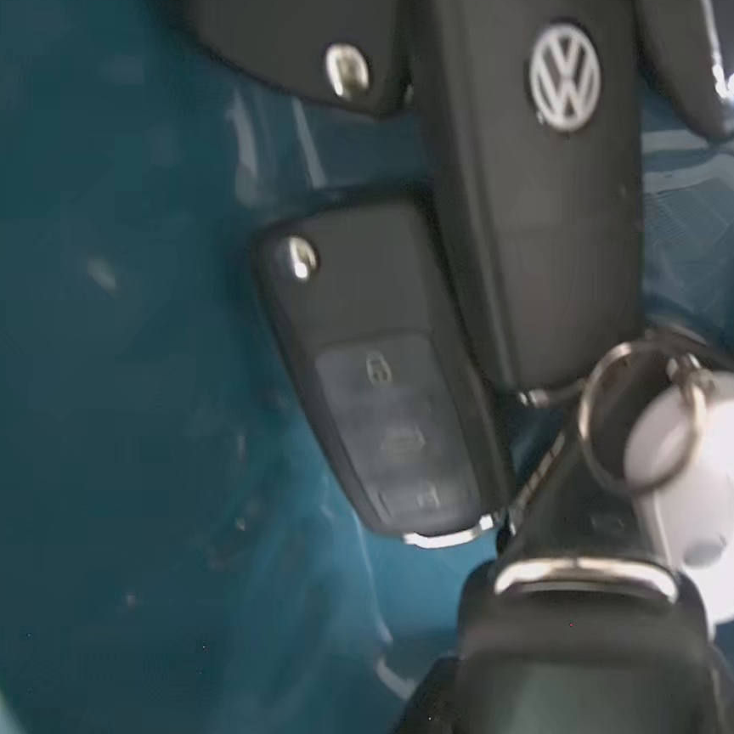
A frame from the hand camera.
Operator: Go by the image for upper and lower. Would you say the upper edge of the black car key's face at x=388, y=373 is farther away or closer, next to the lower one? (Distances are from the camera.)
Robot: closer
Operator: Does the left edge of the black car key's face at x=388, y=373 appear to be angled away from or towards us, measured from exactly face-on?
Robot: away from us
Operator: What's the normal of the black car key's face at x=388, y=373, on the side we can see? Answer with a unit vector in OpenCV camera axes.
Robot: x=-0.25, y=0.42, z=-0.87
